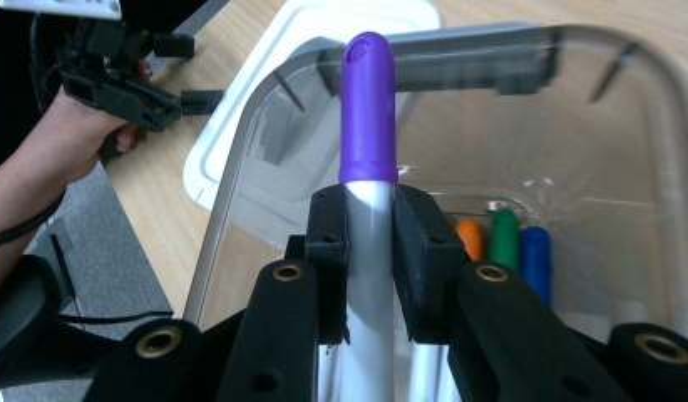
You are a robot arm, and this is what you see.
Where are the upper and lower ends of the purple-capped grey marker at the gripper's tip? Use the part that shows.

(370, 32) and (366, 181)

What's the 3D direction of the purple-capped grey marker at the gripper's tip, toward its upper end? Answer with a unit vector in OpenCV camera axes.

[0.04, -0.99, 0.16]

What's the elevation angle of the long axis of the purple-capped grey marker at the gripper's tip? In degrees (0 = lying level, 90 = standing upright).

9 degrees

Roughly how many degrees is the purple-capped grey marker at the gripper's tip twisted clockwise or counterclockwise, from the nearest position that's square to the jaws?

clockwise by 2 degrees

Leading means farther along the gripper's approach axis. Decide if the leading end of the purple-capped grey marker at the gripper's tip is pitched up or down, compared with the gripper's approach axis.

up

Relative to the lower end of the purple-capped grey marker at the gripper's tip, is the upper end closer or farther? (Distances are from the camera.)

farther

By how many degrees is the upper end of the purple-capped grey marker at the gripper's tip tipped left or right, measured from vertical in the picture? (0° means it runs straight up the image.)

right by 2 degrees

